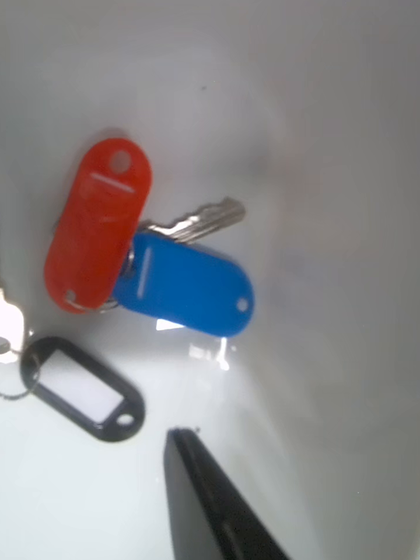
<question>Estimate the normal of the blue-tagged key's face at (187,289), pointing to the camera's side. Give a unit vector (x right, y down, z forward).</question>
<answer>x=0.42, y=0.26, z=-0.87</answer>
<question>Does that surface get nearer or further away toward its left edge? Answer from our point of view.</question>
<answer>Nearer.</answer>
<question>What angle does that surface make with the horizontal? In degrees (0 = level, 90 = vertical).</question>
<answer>10 degrees.</answer>
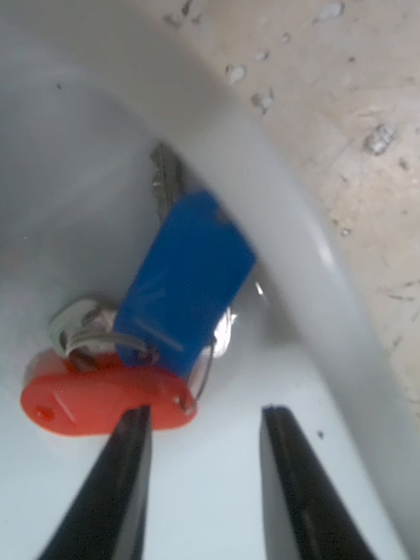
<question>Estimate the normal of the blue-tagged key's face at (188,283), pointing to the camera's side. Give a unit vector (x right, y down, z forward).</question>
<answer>x=-0.07, y=0.38, z=-0.92</answer>
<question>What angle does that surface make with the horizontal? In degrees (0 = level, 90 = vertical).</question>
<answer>8 degrees.</answer>
